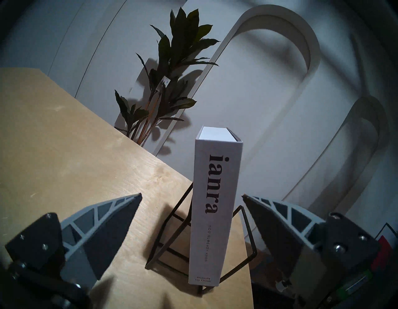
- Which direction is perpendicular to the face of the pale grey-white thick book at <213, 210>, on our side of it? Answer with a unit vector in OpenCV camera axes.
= x=-0.05, y=0.28, z=-0.96
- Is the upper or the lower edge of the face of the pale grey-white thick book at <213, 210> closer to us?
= Upper.
